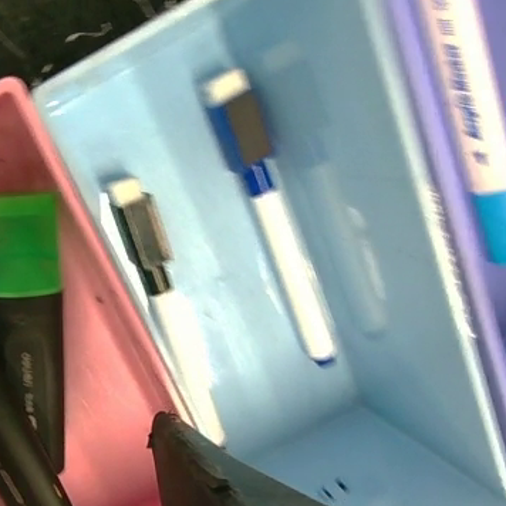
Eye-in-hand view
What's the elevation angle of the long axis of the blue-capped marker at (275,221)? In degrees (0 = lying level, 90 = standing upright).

5 deg

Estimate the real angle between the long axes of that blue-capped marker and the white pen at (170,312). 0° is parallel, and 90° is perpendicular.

6 deg

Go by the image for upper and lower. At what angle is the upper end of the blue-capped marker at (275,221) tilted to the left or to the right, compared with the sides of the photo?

Left by 21 deg

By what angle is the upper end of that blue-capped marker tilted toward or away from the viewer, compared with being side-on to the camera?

Toward by 22 deg

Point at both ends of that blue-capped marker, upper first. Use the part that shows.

(218,76) and (329,362)

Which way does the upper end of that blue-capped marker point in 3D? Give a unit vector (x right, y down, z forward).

(-0.36, -0.85, -0.39)

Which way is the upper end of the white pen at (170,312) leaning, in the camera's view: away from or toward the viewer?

Toward

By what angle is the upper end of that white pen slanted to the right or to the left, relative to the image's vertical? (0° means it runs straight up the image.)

Left by 20 deg

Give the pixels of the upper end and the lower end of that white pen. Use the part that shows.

(122,178) and (219,446)

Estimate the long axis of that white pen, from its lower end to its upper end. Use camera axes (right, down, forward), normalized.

(-0.26, -0.89, -0.37)

